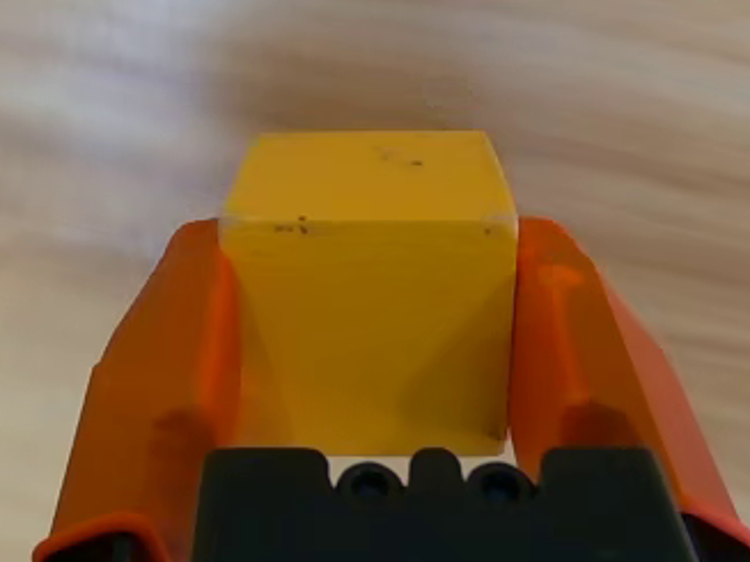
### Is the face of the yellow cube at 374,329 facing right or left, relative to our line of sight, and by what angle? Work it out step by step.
Normal (right, down, forward): [0.00, 0.49, -0.87]
Result: 0 deg

